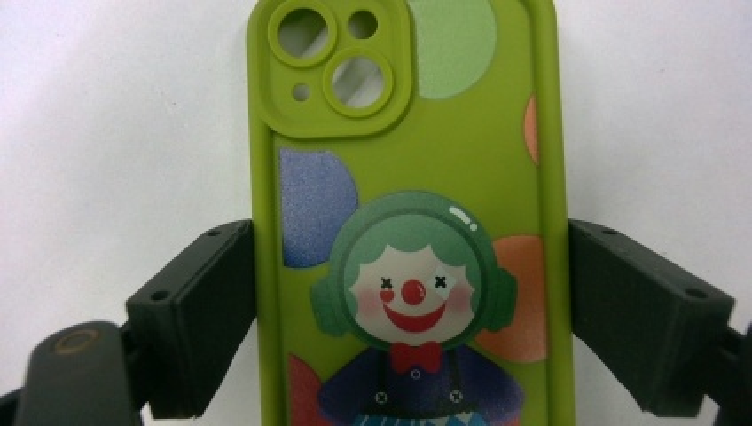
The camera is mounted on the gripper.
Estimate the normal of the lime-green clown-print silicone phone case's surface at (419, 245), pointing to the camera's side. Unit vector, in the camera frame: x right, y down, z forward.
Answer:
(-0.07, -0.01, -1.00)
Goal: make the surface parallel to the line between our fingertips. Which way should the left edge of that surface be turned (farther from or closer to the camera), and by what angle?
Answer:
Turn it closer to the camera by 4°
